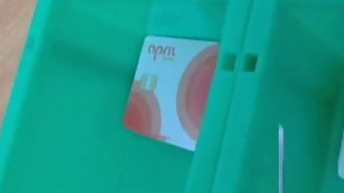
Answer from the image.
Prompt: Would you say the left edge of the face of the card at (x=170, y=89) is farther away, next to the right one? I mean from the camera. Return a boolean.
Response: True

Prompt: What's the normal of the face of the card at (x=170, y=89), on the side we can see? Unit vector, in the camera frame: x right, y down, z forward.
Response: [-0.57, -0.16, -0.81]

